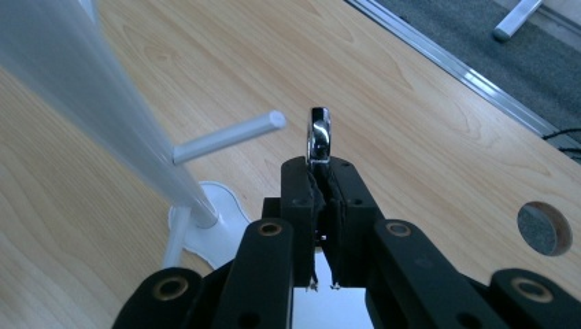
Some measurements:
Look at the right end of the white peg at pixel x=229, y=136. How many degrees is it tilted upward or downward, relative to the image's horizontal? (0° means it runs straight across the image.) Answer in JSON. {"direction": "up", "degrees": 20}
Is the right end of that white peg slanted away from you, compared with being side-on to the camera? Nope.
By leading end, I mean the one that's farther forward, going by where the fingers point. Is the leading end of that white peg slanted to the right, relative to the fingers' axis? Nope.
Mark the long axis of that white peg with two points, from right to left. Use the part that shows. x=285, y=117 and x=171, y=157
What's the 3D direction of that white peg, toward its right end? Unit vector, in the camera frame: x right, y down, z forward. x=0.89, y=-0.26, z=-0.37
